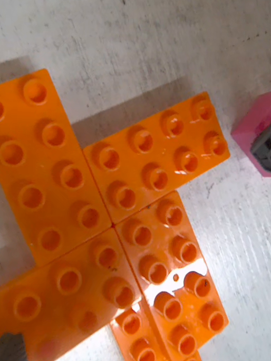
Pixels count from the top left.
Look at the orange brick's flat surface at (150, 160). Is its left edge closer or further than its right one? closer
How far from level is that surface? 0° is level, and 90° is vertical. 1°
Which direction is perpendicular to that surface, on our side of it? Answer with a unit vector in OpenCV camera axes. x=0.33, y=0.04, z=-0.94
